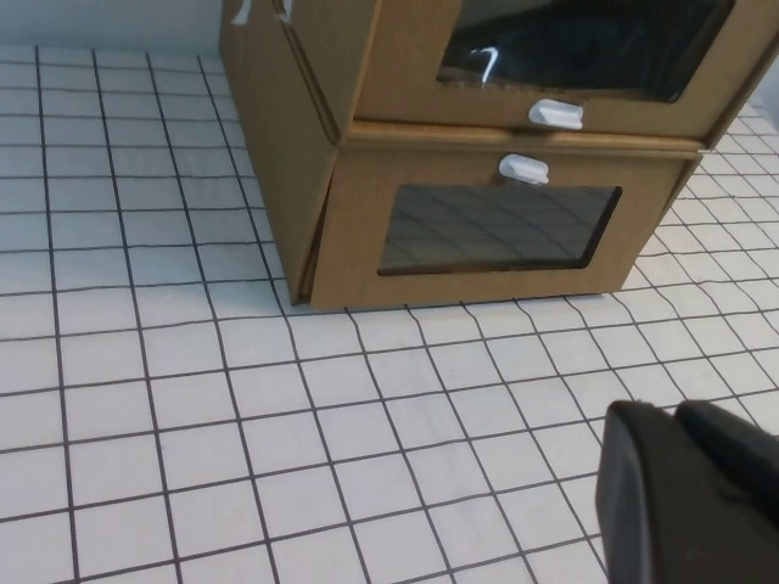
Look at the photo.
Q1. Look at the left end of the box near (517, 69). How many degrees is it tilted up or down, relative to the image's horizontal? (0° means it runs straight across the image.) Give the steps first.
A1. Ends: left (286, 61); right (772, 79)
Result: Up by 2 degrees

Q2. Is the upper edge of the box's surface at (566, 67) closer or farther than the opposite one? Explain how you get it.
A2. Normal (right, down, forward): [0.33, 0.67, -0.67]
Result: Closer

